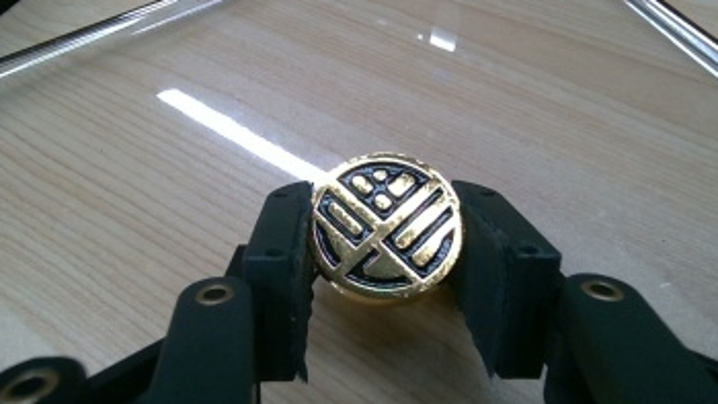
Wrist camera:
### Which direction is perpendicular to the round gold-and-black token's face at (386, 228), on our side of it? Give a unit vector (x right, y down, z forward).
[-0.07, -0.40, -0.92]

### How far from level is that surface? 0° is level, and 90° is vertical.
3°

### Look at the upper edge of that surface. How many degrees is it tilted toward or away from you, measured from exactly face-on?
20° away from me

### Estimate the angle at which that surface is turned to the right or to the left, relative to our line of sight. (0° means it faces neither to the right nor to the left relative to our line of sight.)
1° to the left

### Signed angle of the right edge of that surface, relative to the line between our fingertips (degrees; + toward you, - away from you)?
7

